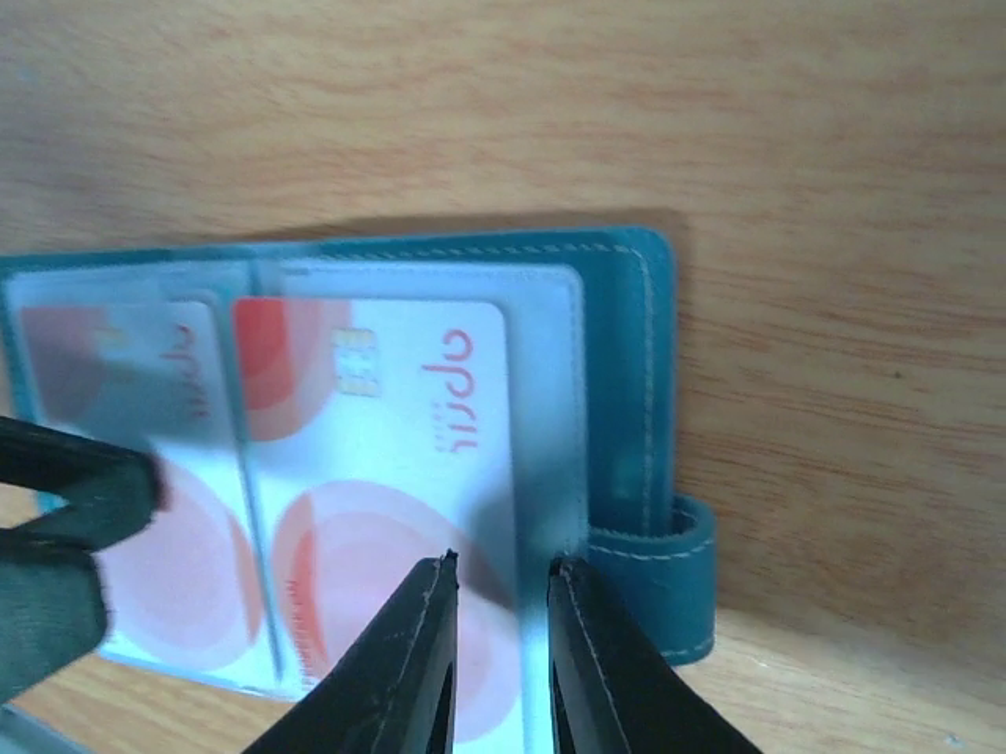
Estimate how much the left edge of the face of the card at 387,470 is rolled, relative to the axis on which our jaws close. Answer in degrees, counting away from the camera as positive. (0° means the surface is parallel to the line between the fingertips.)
24
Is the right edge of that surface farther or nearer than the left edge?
nearer
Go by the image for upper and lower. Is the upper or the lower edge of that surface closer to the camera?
upper
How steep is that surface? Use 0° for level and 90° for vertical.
2°
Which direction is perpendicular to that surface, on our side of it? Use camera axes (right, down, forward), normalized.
(-0.40, 0.24, -0.88)
